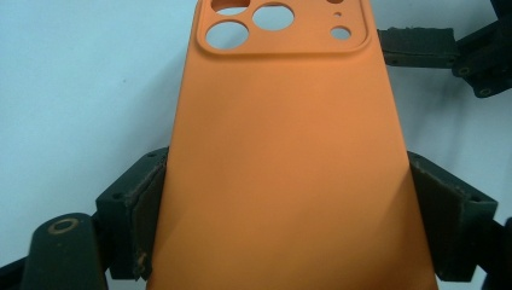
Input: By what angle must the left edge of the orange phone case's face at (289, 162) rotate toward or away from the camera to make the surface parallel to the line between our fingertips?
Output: Turn it 1 deg toward the camera
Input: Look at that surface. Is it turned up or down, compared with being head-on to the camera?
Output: Up
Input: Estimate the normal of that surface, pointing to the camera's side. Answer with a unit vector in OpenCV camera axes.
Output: (-0.02, -0.32, -0.95)
